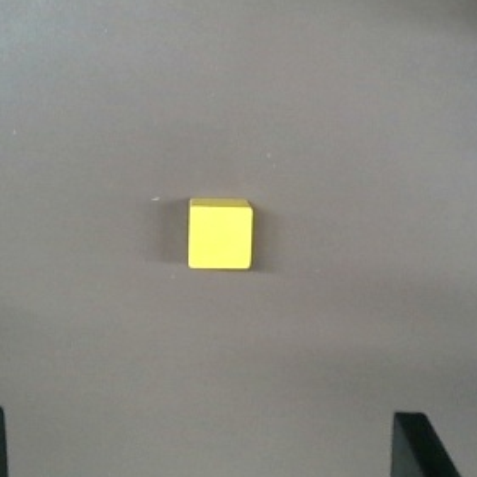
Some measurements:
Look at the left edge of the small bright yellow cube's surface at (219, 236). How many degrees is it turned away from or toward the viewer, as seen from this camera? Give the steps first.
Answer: Normal (right, down, forward): x=0.05, y=0.15, z=-0.99
Result: 2 deg toward
